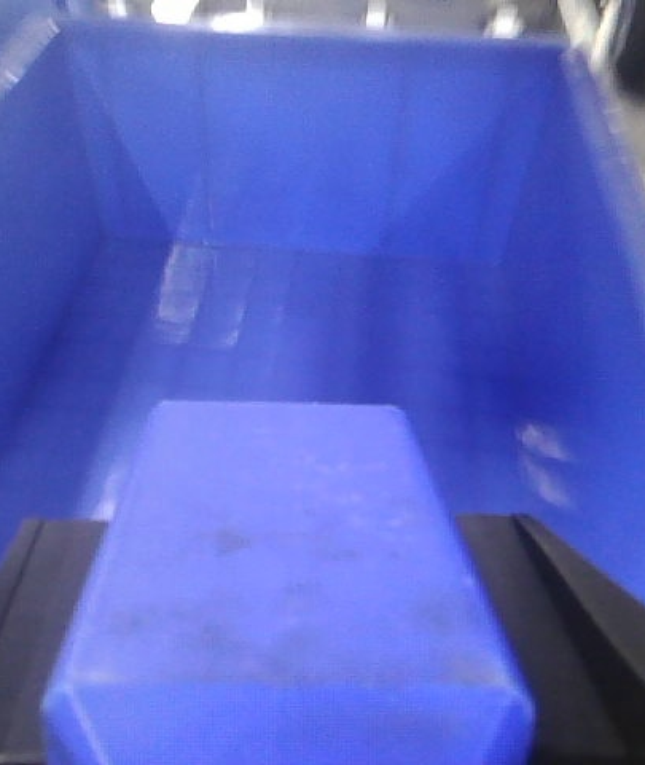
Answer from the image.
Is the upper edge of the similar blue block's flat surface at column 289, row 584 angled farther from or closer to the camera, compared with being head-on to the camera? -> Farther.
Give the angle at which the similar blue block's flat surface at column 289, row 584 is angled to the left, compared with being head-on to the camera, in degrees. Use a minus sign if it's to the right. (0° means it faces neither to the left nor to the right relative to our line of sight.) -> -1
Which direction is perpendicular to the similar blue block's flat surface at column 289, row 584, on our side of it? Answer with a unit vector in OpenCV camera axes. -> [0.02, -0.92, -0.40]
